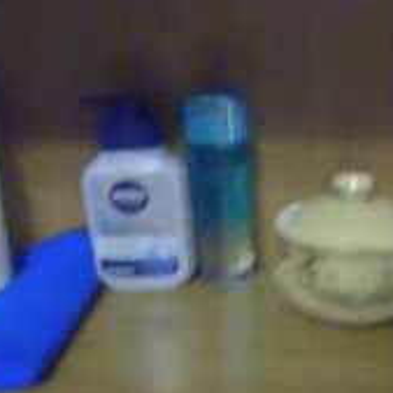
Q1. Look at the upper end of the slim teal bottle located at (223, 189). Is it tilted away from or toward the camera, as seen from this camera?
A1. toward

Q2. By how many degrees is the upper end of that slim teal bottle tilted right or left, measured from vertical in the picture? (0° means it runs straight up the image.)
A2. left by 5°

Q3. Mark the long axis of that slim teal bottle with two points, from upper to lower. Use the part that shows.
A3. (214, 92) and (231, 287)

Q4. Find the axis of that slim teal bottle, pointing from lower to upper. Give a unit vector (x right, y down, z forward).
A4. [-0.09, -0.89, -0.45]

